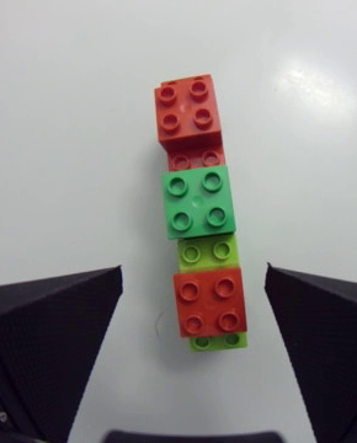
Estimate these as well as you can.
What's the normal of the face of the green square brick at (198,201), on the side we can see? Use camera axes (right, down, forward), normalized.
(-0.17, 0.01, -0.99)

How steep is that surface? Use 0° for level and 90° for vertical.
4 deg

